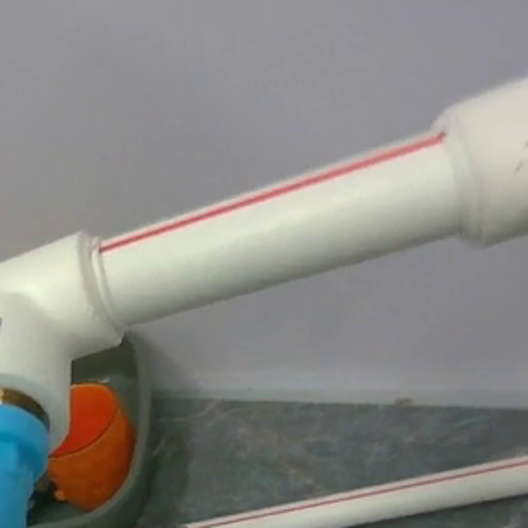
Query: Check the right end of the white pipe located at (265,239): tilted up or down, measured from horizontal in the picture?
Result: up
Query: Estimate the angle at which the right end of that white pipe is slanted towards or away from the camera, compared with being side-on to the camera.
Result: 4° towards
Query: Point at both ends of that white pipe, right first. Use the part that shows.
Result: (456,181) and (106,288)
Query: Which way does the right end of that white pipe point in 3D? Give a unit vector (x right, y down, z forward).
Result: x=0.96, y=-0.25, z=-0.07
